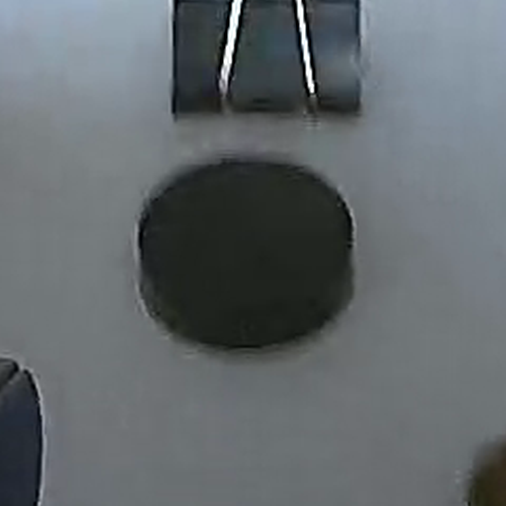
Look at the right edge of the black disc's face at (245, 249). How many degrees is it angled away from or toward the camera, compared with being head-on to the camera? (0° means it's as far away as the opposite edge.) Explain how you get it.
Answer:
Normal (right, down, forward): (0.01, -0.59, -0.81)
Result: 0°.
